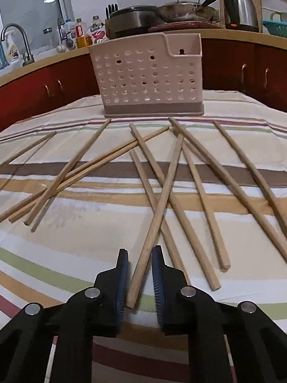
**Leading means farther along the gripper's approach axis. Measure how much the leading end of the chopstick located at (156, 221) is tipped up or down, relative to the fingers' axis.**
up by 36°

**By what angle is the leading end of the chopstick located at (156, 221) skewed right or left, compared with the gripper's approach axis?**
right by 22°

